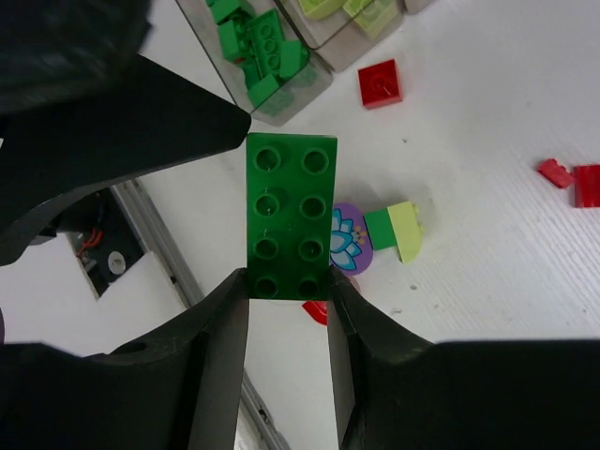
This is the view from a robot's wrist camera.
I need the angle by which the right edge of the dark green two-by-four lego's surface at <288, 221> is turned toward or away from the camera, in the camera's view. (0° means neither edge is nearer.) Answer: Toward the camera by 2°.
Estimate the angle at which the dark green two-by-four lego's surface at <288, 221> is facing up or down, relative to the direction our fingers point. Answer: Up by 35°.
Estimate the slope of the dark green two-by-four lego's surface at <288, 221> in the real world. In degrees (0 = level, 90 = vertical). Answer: 26°.
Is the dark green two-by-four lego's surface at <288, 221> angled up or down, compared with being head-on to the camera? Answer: Down.
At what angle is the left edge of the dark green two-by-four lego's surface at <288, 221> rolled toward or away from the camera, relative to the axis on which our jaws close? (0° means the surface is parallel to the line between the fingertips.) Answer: 0°.
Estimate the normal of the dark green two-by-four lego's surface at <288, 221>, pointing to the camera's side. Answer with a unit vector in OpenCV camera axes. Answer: (0.00, 0.25, -0.97)
